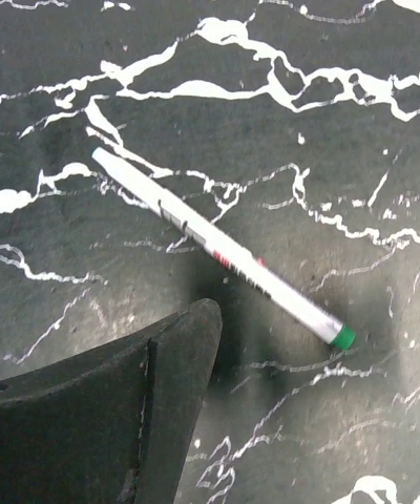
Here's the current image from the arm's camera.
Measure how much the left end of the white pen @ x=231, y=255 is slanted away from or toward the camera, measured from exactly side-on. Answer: 5 degrees away
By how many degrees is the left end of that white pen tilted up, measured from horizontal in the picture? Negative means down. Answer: 38
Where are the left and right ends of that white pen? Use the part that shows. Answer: x=95, y=149 and x=350, y=346
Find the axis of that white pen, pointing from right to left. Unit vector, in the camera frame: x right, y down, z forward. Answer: (-0.77, -0.62, 0.12)
